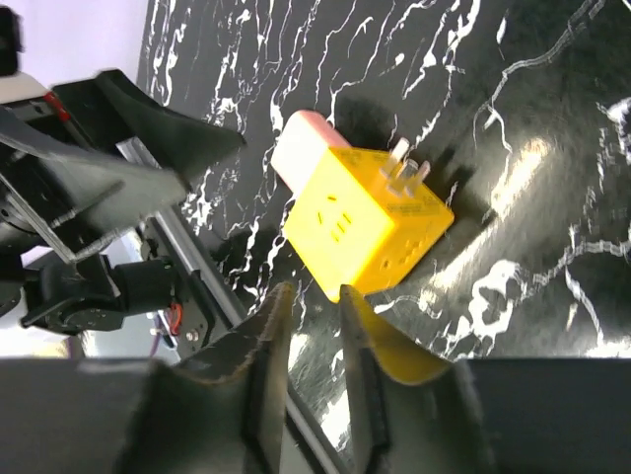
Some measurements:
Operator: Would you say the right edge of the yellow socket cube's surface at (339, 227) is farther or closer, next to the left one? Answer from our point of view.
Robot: closer
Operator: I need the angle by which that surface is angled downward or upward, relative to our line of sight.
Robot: 4° downward
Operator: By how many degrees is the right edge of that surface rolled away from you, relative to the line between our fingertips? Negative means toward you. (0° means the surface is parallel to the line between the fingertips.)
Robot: -46
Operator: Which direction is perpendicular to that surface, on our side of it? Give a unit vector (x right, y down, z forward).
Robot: x=-0.73, y=0.07, z=-0.68
